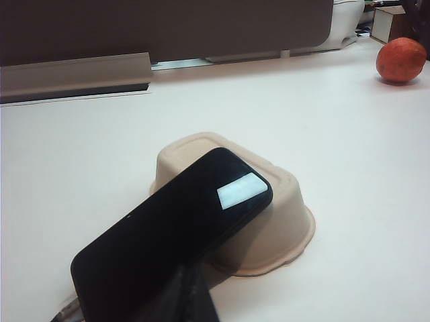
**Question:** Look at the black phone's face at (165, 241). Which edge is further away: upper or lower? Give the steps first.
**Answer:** Normal (right, down, forward): (-0.29, -0.64, -0.71)
Result: The upper edge.

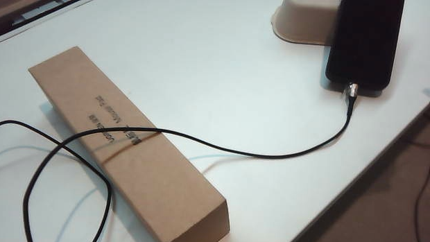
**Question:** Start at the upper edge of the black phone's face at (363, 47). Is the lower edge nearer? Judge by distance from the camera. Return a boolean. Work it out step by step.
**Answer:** Normal (right, down, forward): (-0.07, -0.38, -0.92)
Result: True

